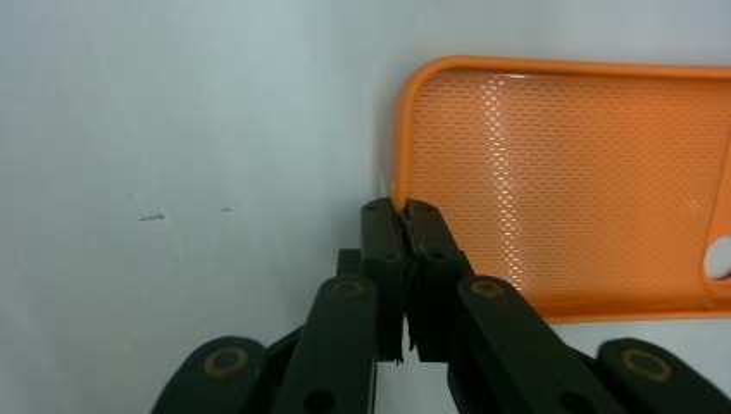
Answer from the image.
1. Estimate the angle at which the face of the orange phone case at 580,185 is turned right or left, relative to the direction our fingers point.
7° right
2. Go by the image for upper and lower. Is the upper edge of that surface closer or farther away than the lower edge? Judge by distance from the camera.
Closer
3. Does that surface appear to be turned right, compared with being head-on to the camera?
Yes
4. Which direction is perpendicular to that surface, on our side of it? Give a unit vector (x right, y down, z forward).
x=0.13, y=0.23, z=-0.96
